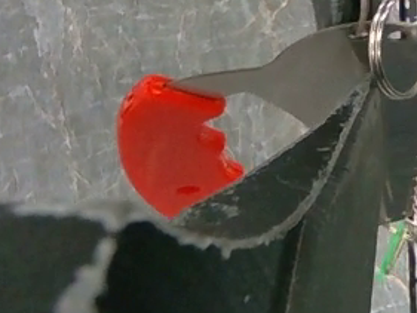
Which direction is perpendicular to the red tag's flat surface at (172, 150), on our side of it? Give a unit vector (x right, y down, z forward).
(0.06, 0.82, -0.56)
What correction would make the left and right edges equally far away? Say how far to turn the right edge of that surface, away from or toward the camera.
Turn it toward the camera by 3 degrees
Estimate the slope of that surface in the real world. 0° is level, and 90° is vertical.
68 degrees
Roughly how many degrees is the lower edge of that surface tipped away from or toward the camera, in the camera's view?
Away from the camera by 55 degrees
